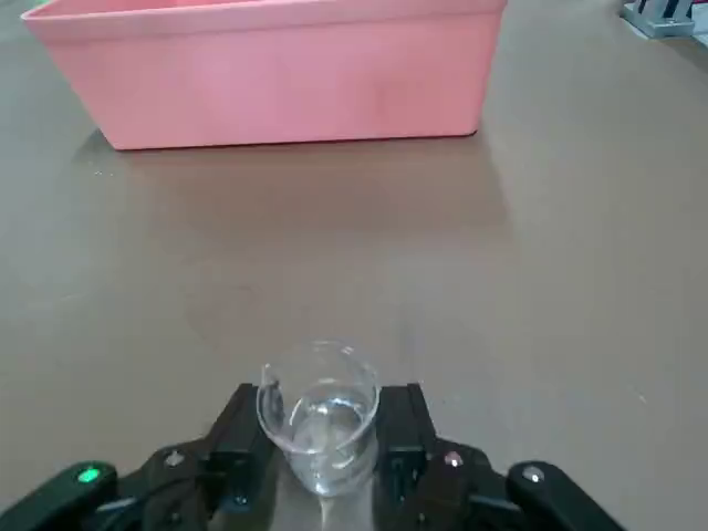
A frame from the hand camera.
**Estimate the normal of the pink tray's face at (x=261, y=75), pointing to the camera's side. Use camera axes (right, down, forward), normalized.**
x=-0.06, y=0.77, z=-0.63

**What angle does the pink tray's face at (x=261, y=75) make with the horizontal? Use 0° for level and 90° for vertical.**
85°

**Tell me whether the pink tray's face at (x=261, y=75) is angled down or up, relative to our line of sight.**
down

